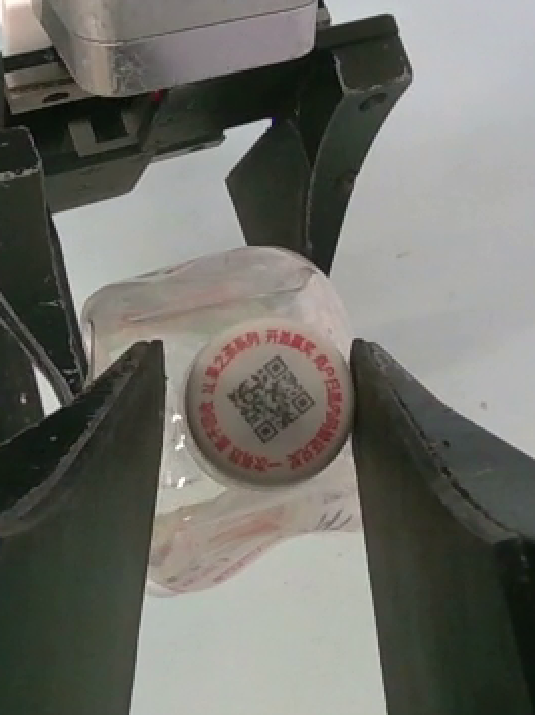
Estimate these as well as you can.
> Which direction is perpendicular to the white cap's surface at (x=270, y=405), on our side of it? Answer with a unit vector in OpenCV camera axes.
x=0.18, y=-0.08, z=-0.98
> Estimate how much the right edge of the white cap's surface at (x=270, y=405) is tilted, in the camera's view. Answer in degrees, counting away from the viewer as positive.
11
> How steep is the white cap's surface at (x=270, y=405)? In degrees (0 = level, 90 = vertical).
11 degrees
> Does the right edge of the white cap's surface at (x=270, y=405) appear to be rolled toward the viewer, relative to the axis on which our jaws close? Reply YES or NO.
NO
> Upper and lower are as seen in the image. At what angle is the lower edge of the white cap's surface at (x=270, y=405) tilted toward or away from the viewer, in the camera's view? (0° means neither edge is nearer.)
1 degree toward the viewer
